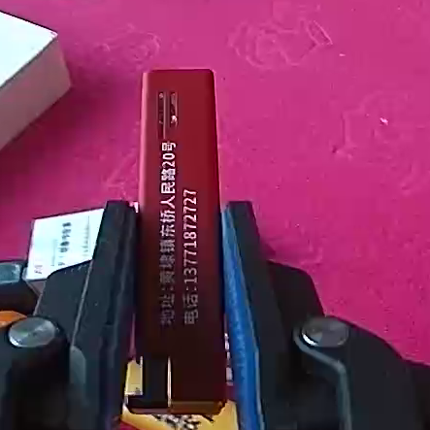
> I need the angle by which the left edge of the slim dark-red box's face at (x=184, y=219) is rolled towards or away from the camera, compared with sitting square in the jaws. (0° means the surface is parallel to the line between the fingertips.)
0°
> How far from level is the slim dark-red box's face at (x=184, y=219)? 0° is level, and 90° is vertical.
19°
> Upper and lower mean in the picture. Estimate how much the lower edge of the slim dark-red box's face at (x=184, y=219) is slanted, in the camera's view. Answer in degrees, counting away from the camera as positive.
-26
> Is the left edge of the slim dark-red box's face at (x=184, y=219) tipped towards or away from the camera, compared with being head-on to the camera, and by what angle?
towards by 1°
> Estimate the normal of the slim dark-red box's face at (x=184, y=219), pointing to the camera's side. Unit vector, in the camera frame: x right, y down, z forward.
[0.06, -0.45, -0.89]
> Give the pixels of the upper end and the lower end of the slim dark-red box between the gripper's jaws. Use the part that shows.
(x=175, y=69) and (x=184, y=415)
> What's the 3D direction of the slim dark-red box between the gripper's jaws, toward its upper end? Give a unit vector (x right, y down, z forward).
[-0.06, -0.90, 0.44]
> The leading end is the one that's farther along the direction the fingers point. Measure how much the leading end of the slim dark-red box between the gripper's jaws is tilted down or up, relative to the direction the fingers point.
up by 34°
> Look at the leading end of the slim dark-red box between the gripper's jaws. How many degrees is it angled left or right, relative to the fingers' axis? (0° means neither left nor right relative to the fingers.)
left by 1°
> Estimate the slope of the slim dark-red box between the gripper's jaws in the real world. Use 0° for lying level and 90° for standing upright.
13°
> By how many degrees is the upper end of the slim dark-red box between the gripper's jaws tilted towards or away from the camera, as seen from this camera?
away by 26°
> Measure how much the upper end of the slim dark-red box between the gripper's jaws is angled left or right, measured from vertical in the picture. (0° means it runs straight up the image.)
left by 1°
